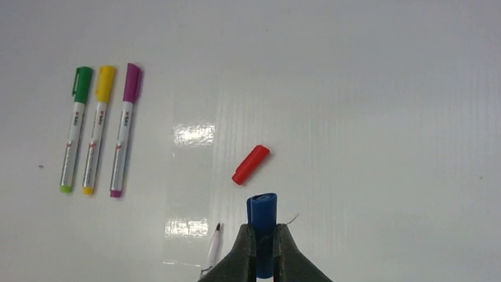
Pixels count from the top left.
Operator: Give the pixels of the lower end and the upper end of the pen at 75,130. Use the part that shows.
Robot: 65,192 and 85,66
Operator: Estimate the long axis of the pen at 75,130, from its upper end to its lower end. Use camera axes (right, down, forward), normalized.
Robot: [-0.13, 0.97, -0.22]
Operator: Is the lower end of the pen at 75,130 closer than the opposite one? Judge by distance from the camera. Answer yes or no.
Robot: yes
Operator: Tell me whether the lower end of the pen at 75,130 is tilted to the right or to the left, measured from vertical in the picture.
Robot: to the left
